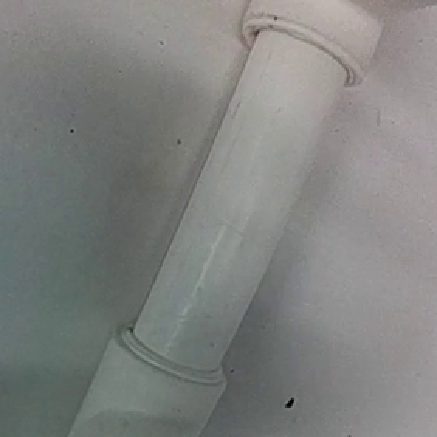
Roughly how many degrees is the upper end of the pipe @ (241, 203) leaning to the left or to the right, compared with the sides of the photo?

22 deg right

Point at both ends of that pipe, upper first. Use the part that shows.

(303, 40) and (174, 362)

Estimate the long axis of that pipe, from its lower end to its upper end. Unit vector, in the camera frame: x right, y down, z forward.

(0.38, -0.92, -0.02)

